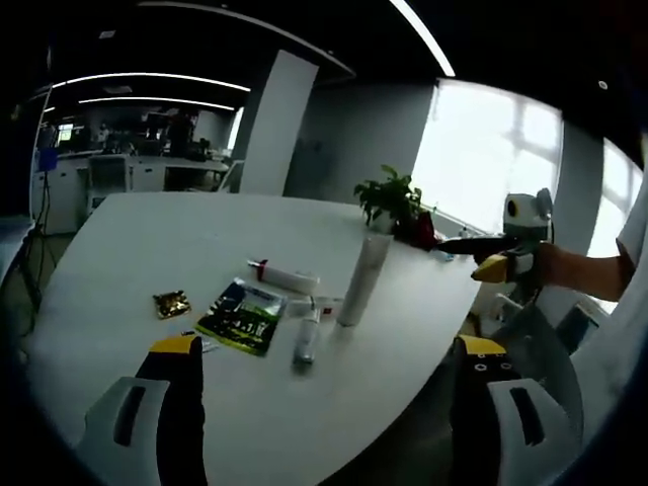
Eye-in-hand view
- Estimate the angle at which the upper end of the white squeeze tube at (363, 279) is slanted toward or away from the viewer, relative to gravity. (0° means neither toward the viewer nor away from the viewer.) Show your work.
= Ends: upper (380, 232); lower (345, 326)
Axis, lower to upper (right, down, forward): x=0.25, y=-0.92, z=-0.31
Up: x=0.25, y=-0.91, z=-0.34
Result: Away by 2 degrees
